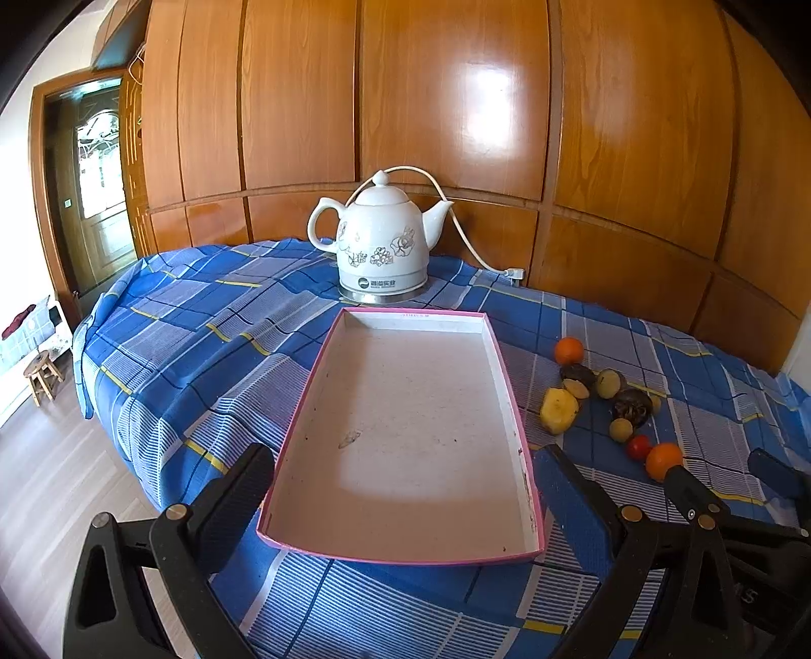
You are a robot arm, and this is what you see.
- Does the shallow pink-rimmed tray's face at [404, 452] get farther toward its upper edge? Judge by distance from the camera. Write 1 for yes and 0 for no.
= 1
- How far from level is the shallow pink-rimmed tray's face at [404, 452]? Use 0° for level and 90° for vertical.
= 1°
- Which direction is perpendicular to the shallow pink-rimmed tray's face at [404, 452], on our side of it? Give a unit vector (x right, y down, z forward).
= x=0.01, y=-0.84, z=-0.54
